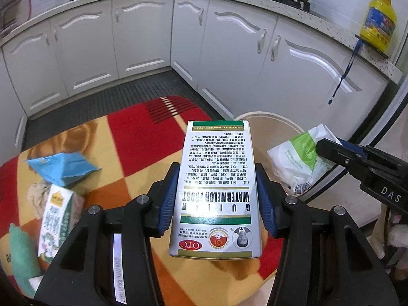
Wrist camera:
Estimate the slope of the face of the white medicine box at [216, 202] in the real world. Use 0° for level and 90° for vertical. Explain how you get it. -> Normal (right, down, forward): x=-0.06, y=-0.53, z=-0.85
Up: x=0.11, y=-0.58, z=-0.81
Result: 10°
